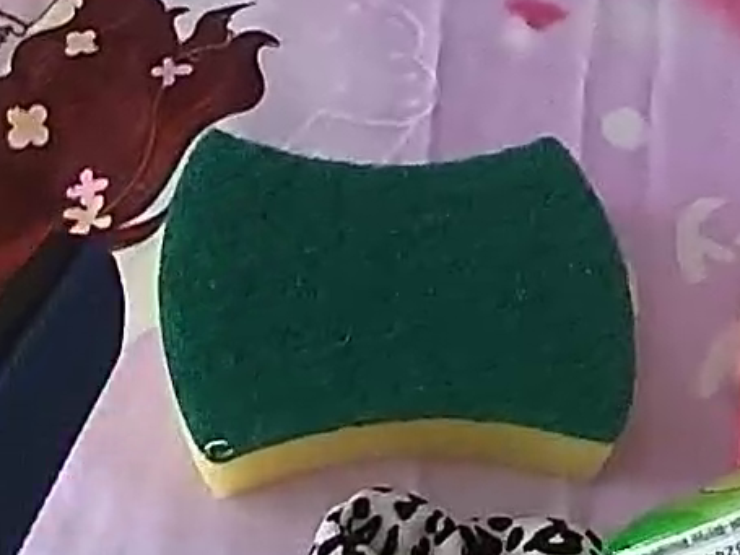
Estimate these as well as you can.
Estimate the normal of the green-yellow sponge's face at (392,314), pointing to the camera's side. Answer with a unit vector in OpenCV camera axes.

[0.11, -0.44, -0.89]

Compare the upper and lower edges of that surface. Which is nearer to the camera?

Lower

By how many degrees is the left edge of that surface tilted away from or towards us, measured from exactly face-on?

8 degrees towards

